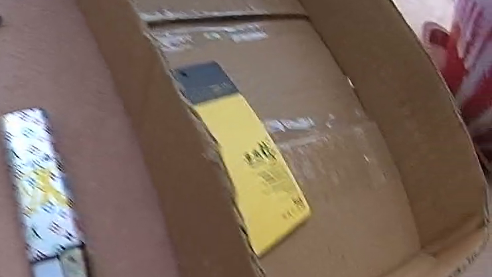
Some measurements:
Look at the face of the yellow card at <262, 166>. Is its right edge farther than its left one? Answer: yep
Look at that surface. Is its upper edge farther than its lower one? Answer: yep
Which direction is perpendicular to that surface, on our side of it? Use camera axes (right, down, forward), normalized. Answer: (0.35, -0.48, -0.80)
